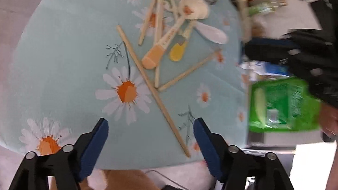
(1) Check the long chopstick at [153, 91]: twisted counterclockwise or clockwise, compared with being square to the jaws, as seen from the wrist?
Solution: Counterclockwise.
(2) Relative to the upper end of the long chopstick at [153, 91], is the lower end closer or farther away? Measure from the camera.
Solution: Farther away.
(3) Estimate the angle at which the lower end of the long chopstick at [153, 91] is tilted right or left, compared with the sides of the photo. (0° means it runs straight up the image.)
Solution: 29° right.
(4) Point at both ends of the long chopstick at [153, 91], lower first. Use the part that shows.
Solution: [189, 157] and [117, 25]
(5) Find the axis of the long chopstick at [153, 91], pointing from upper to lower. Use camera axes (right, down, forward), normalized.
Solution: (0.44, 0.85, 0.30)
